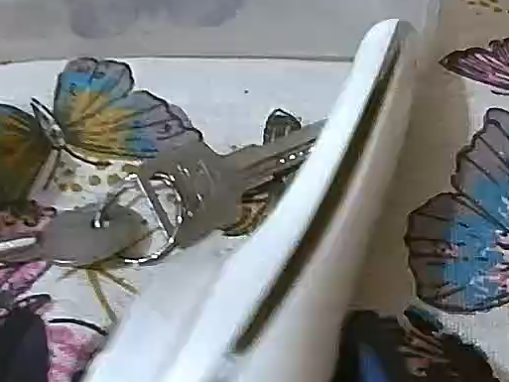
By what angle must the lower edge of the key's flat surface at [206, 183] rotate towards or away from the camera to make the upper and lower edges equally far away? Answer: Turn it 41° away from the camera.
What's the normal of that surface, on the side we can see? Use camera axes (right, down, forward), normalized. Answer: (-0.05, -0.64, -0.77)
